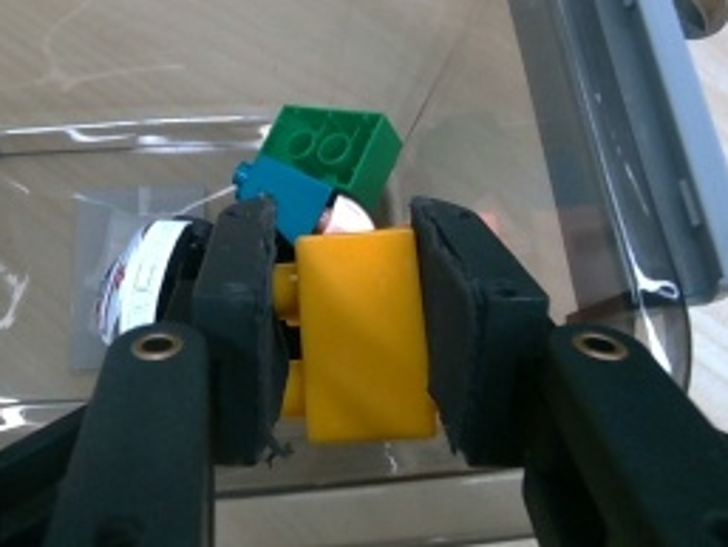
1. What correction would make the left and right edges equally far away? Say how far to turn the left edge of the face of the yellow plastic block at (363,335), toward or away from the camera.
turn it away from the camera by 5°
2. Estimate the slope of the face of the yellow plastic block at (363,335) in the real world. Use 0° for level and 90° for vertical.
9°
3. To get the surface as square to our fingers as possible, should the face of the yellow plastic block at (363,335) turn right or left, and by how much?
turn it right by 2°
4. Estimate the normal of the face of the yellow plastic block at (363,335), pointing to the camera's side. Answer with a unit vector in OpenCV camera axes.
[0.09, -0.12, -0.99]
